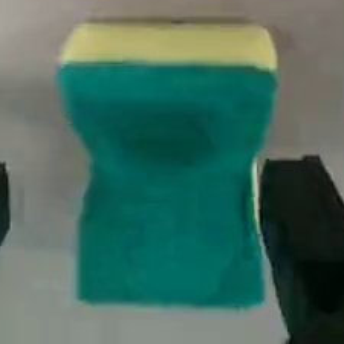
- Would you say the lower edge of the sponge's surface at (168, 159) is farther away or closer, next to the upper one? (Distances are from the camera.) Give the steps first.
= Normal (right, down, forward): (-0.07, 0.64, -0.77)
Result: Farther away
